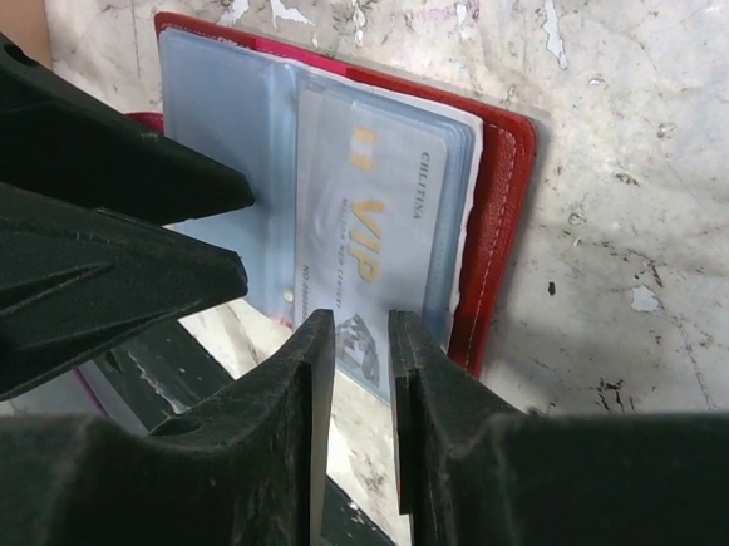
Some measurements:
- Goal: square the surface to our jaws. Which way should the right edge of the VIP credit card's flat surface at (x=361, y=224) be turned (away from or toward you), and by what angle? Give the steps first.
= Normal (right, down, forward): (-0.71, 0.31, -0.63)
Line between the fingertips: (1.00, -0.01, -0.03)
Result: turn it 44 degrees away from me
